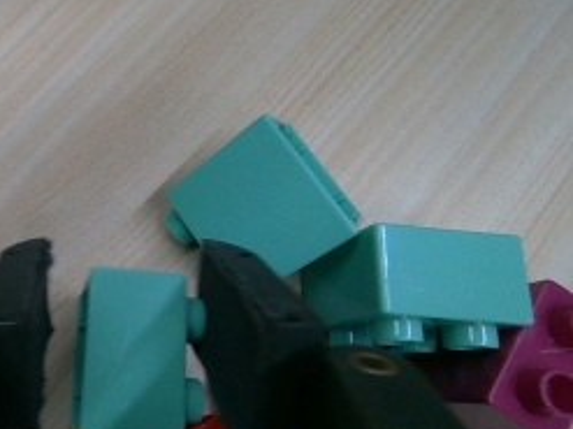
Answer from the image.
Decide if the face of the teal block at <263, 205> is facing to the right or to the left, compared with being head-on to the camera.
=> To the left
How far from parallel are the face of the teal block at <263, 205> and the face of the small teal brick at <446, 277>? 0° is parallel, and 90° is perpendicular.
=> 42 deg
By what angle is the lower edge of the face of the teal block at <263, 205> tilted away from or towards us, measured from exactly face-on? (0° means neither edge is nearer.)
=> Away from us by 5 deg
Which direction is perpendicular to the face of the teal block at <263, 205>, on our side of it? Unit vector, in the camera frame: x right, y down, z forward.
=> x=-0.17, y=0.10, z=-0.98
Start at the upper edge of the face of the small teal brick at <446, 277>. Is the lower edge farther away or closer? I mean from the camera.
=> Closer
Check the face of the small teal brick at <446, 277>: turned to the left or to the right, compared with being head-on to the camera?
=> To the right
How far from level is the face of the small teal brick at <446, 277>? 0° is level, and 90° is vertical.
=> 1 deg
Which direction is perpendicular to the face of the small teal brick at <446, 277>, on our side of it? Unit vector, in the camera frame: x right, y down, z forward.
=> x=0.40, y=-0.31, z=-0.86
